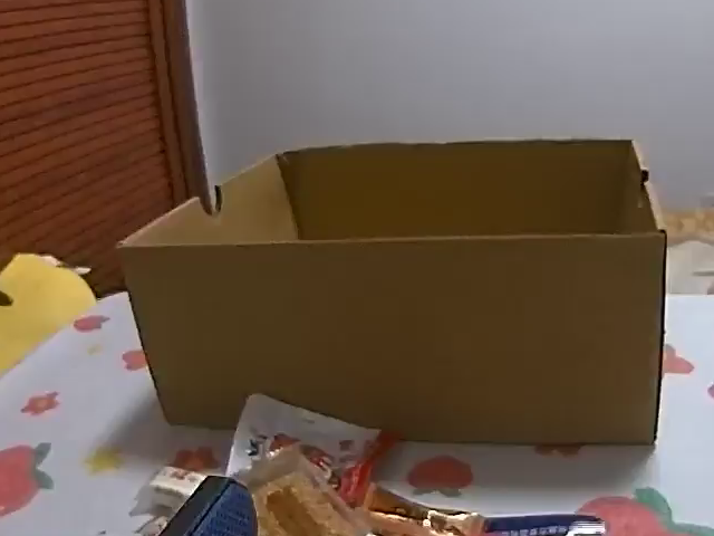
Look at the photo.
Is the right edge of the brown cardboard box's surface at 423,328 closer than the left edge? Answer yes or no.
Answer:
Yes
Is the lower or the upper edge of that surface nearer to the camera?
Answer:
Upper
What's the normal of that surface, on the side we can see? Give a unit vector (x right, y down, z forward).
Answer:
[-0.29, 0.41, -0.86]
